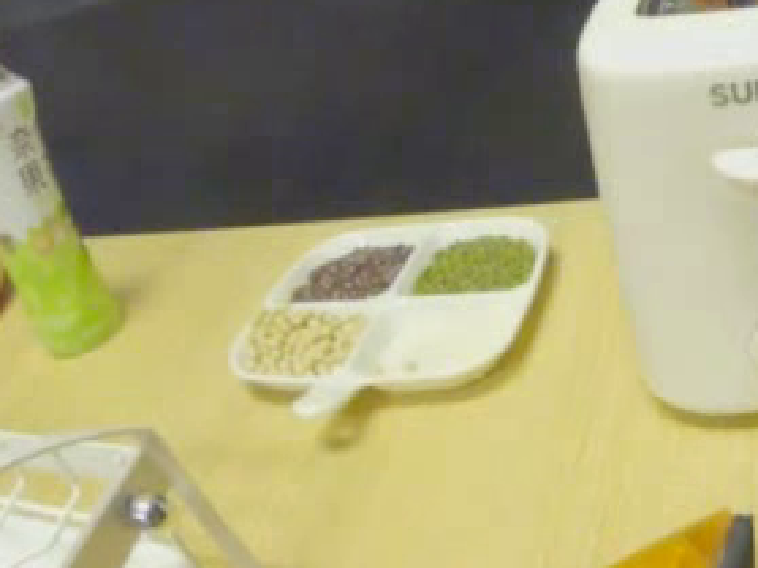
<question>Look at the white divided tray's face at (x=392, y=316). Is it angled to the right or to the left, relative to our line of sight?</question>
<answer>to the left</answer>
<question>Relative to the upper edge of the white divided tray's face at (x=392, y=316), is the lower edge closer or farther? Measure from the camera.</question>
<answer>closer</answer>
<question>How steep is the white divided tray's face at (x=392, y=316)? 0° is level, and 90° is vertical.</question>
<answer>1°</answer>
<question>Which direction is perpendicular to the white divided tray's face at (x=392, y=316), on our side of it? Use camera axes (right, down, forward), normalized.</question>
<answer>[-0.28, -0.86, -0.44]</answer>
